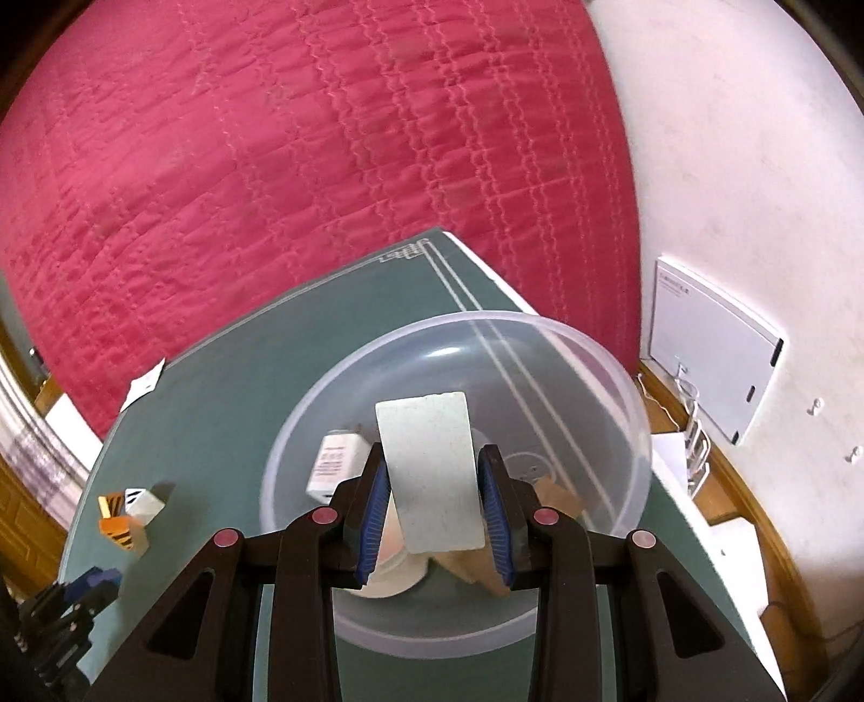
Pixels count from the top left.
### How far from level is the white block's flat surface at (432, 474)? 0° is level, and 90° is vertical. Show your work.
Normal (right, down, forward): [-0.07, 0.05, -1.00]
Up: [-0.30, -0.76, -0.58]
Result: 56°

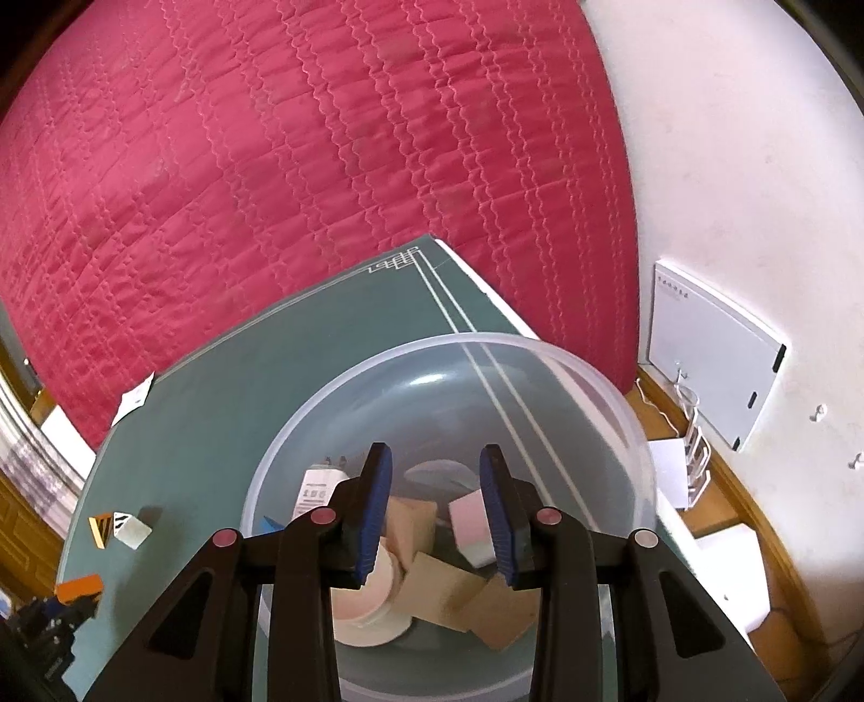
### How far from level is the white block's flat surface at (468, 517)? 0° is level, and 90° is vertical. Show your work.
Normal (right, down, forward): [-0.37, -0.88, -0.28]
Up: [-0.30, -0.76, -0.58]
Result: 19°

